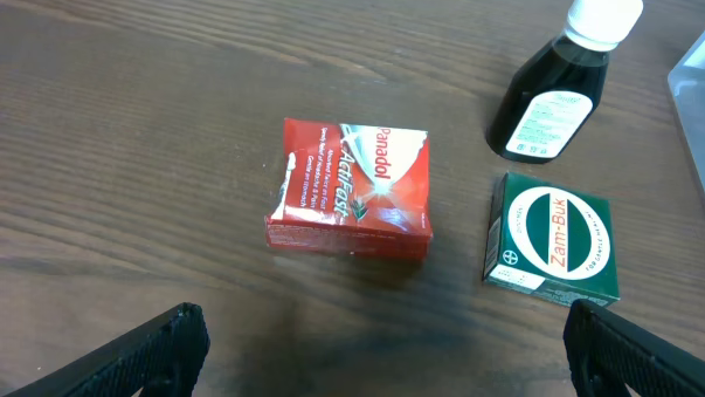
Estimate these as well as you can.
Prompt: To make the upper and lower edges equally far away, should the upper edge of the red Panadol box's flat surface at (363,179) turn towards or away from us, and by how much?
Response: Turn it towards us by 31°

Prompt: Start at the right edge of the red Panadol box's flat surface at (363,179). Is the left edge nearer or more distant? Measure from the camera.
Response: Nearer

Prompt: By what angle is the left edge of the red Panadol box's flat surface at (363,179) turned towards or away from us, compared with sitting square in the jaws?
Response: Towards by 10°

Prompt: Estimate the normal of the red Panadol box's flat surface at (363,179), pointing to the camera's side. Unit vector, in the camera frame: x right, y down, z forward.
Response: [0.12, -0.47, -0.88]

